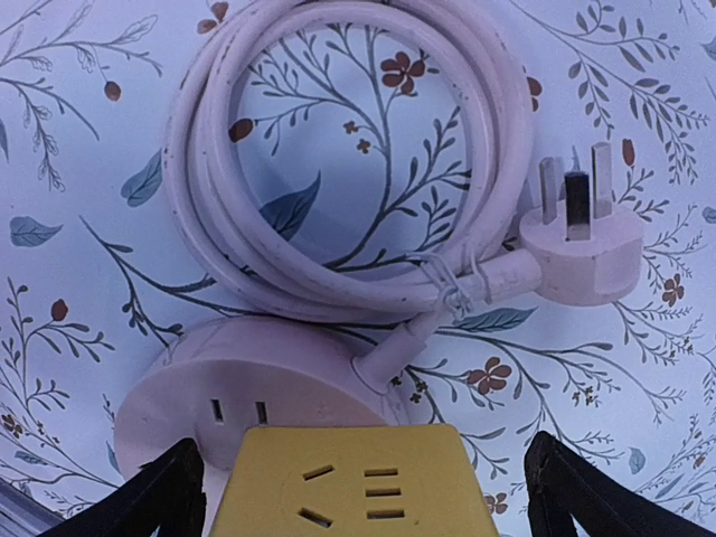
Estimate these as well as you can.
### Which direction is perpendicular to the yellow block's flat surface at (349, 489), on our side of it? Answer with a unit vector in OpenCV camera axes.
(0.00, -0.97, -0.23)

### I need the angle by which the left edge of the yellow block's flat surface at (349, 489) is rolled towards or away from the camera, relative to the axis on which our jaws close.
1 deg towards the camera

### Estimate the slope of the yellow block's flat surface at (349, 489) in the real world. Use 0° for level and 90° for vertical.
89 deg

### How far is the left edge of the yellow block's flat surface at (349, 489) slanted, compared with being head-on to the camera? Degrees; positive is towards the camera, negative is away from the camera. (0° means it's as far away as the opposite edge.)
-1

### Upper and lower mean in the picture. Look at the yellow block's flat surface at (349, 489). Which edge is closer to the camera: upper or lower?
The lower edge

